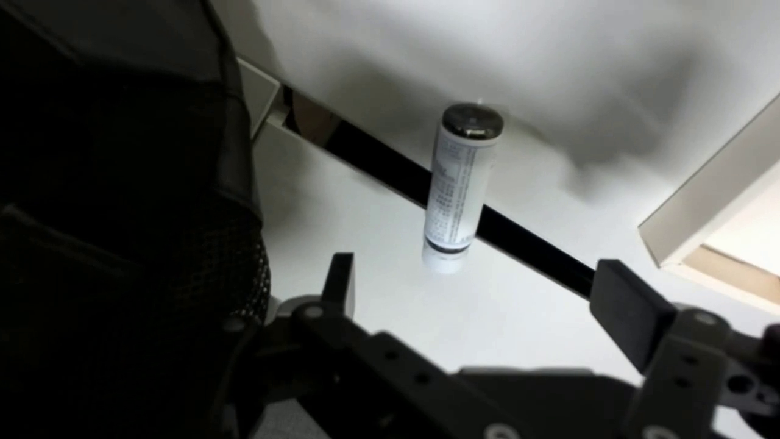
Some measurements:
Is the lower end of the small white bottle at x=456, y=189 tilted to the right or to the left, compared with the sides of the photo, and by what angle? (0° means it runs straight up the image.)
12° to the left

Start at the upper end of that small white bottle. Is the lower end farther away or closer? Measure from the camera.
Farther away

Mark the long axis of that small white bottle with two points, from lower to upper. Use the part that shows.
x=439, y=272 and x=474, y=103

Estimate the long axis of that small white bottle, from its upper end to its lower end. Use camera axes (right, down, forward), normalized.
(-0.06, 0.73, 0.68)

